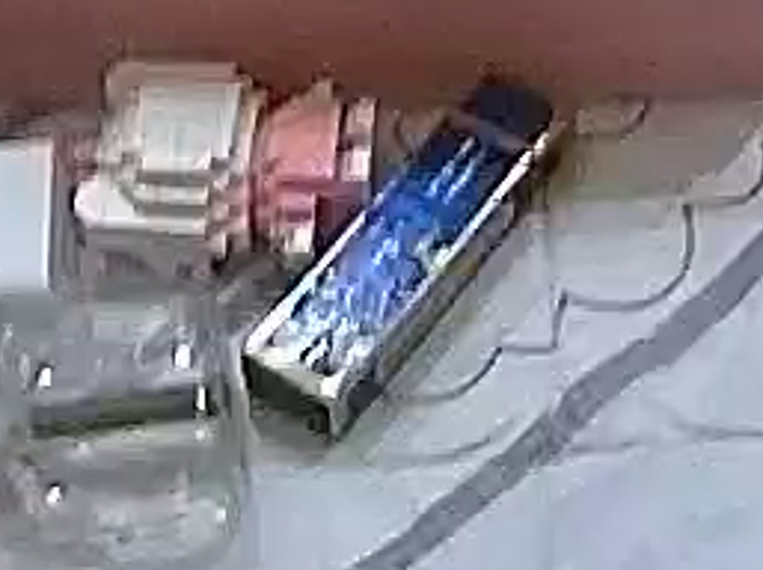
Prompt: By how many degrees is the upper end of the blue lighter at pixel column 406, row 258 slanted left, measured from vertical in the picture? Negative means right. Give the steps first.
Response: Ends: upper column 535, row 93; lower column 273, row 419
Result: -39

